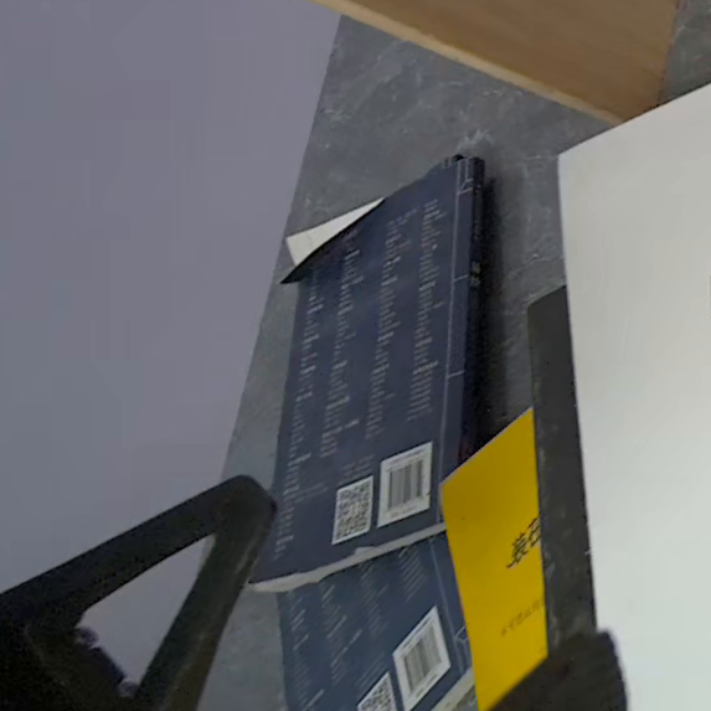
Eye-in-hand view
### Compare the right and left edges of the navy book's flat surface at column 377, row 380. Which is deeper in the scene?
Left.

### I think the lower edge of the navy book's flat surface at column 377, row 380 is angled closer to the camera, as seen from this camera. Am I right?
Yes.

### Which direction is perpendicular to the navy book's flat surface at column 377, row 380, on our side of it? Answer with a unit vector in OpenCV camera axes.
(-0.82, -0.24, -0.53)

